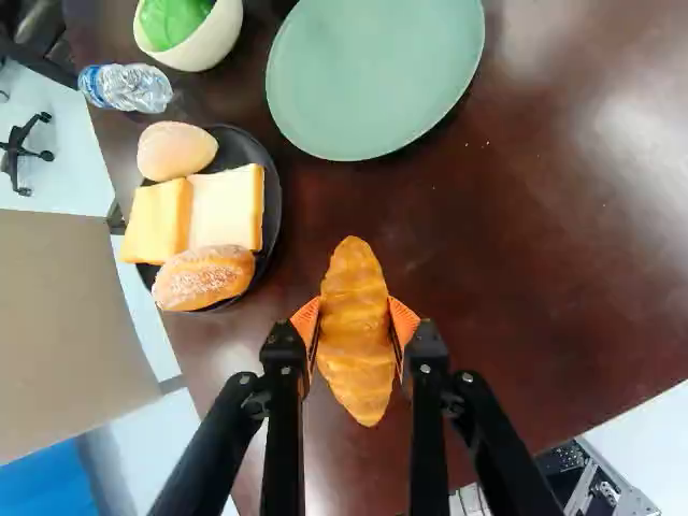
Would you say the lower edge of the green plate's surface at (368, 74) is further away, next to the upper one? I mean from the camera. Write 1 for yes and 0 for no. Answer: 0
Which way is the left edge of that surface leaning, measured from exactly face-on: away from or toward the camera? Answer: Away.
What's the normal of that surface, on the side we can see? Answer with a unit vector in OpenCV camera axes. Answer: x=-0.32, y=-0.11, z=-0.94
